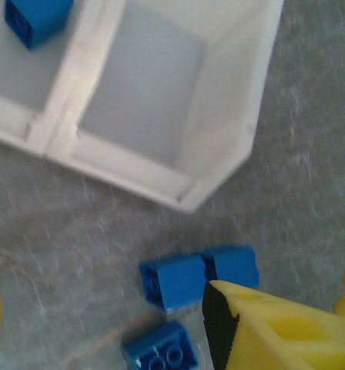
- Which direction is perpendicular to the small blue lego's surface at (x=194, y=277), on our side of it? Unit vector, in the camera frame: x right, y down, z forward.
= x=0.51, y=-0.11, z=-0.85
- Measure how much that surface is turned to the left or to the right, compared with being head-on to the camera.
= Right by 35 degrees
